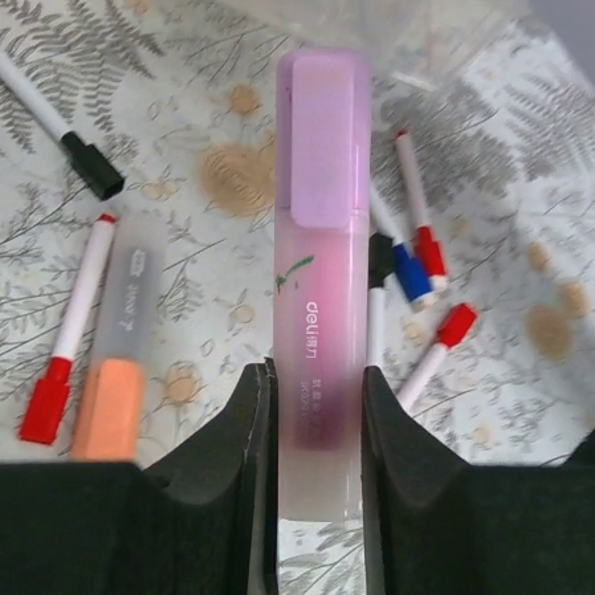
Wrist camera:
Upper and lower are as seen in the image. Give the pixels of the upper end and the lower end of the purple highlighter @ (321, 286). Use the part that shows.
(325, 49) and (317, 519)
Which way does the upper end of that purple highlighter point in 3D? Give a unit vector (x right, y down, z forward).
(0.01, -1.00, -0.09)
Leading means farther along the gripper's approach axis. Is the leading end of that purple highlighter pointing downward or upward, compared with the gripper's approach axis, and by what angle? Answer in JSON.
{"direction": "up", "degrees": 45}
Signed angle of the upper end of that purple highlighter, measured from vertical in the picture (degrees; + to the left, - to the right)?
-1
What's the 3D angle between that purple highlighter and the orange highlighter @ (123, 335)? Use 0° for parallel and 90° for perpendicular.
33°.
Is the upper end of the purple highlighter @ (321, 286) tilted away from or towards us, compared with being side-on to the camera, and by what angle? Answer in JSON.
{"direction": "towards", "degrees": 4}
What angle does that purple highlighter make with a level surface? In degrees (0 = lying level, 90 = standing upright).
26°.
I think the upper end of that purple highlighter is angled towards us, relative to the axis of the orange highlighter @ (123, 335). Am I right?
Yes.
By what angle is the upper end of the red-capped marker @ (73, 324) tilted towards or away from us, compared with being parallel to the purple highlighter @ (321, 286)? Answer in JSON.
{"direction": "away", "degrees": 30}
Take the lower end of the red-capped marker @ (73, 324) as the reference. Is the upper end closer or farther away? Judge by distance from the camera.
Farther away.
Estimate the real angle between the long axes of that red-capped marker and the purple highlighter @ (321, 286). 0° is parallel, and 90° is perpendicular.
35°.
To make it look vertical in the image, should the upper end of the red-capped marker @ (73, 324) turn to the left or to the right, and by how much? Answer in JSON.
{"turn": "left", "degrees": 18}
